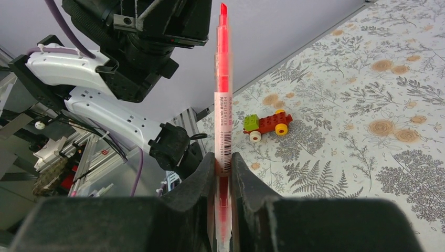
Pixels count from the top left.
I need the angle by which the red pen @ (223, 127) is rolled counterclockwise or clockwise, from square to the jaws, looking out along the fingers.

1 deg clockwise.

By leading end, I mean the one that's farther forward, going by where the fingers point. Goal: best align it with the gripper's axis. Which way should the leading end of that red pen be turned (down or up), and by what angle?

Turn it 48 deg down.

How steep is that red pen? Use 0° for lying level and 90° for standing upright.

46 deg.

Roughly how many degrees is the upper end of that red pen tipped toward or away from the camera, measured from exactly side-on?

10 deg toward.

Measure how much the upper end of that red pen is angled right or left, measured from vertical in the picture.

0 deg.

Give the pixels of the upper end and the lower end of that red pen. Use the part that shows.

(223, 3) and (223, 251)

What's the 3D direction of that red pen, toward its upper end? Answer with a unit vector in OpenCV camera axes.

(0.00, -0.99, -0.13)

